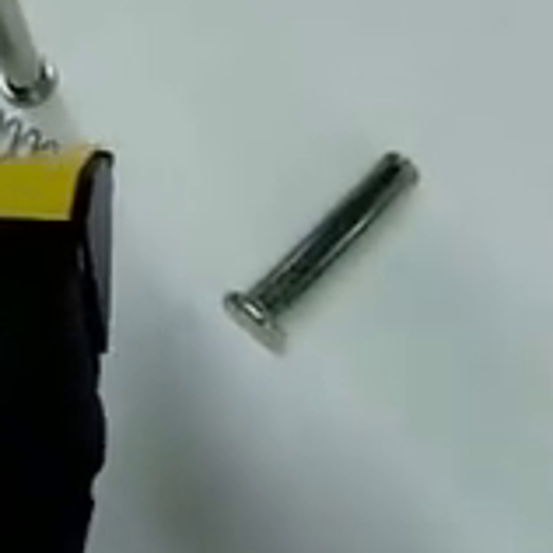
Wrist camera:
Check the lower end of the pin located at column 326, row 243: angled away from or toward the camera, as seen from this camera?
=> toward
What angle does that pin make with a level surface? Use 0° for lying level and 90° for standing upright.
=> 0°
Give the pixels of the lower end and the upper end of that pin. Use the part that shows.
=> column 242, row 325 and column 406, row 158
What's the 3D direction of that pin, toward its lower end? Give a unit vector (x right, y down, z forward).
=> [-0.68, 0.70, -0.22]
